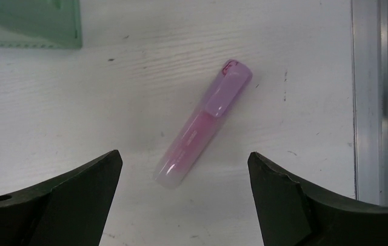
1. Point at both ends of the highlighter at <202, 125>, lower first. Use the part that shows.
<163, 186> and <241, 62>
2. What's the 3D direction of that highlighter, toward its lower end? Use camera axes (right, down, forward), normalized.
[-0.50, 0.82, 0.27]
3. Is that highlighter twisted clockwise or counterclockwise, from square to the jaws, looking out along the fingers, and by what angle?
Clockwise by 34°
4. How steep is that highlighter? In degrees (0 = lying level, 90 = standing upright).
6°
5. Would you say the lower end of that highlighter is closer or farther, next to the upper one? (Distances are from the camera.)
Farther
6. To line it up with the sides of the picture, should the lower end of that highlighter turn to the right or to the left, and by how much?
Turn it to the right by 32°
